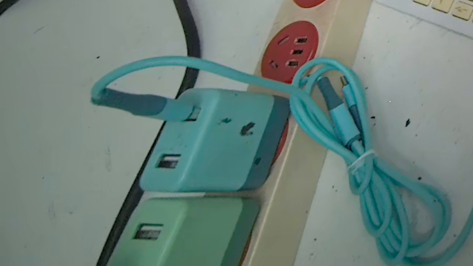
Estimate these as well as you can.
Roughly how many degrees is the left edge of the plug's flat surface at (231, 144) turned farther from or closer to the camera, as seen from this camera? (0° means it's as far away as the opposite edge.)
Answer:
closer by 39 degrees
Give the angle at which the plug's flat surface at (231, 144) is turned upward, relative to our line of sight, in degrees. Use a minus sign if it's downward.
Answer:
-4
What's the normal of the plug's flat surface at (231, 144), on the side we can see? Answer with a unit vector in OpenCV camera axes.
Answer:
x=0.63, y=0.04, z=-0.77
